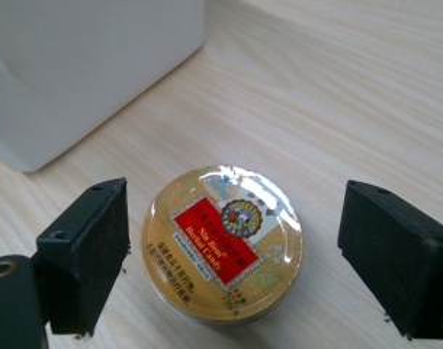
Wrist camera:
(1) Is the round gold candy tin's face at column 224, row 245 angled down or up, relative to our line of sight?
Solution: Up.
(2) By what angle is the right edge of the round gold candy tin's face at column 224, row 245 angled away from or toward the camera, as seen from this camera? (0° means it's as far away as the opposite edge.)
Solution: Away by 1 degree.
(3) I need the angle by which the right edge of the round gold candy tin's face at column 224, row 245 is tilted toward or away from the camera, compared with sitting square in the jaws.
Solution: Toward by 3 degrees.
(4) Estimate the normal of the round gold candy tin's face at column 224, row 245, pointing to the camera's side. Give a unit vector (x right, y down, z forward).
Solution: [0.01, -0.52, -0.86]
